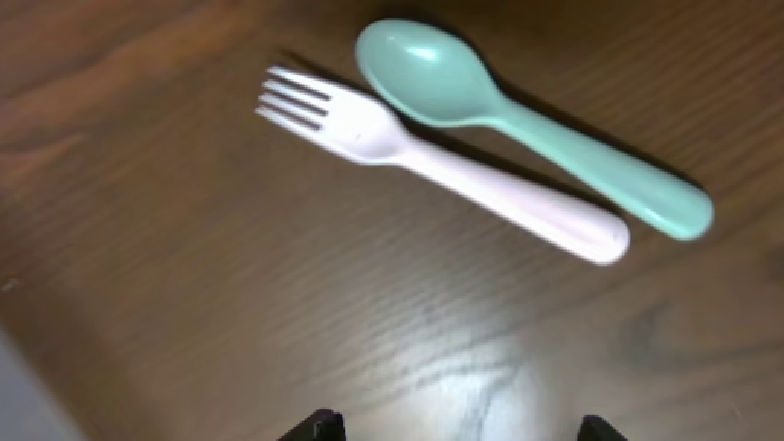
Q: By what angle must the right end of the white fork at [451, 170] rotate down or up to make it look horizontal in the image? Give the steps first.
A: Ends: right [626, 249]; left [263, 85]
Result: Turn it 24 deg up.
